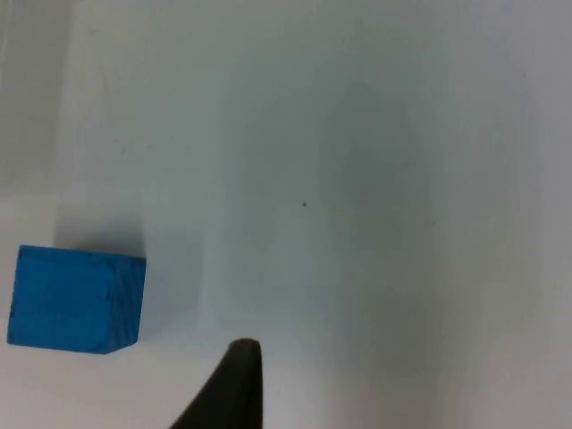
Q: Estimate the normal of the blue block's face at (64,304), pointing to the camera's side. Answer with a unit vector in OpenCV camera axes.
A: (-0.06, -0.15, -0.99)
